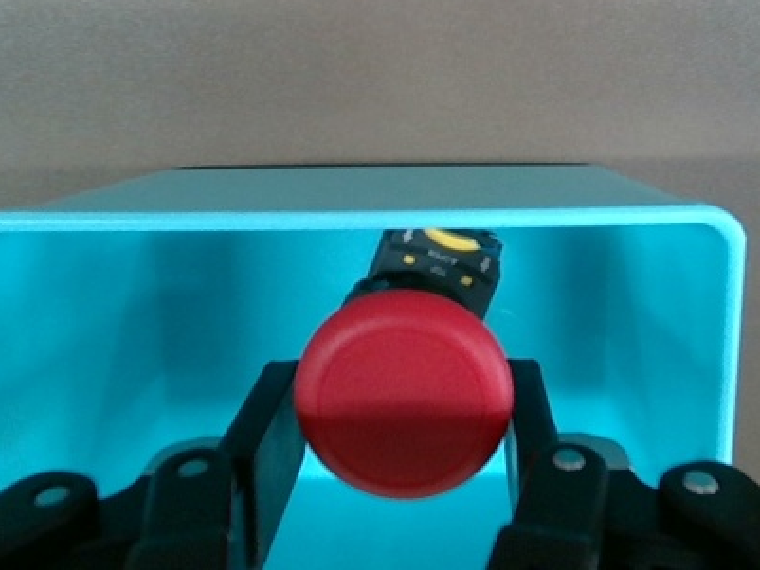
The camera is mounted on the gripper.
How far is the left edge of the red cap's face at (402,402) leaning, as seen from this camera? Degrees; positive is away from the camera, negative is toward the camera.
5

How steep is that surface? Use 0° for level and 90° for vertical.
5°

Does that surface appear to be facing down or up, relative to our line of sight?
down

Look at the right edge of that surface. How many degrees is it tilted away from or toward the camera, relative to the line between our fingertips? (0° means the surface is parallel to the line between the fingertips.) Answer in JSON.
{"direction": "toward", "degrees": 1}

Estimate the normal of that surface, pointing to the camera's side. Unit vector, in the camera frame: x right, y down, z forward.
(-0.10, 0.28, -0.95)

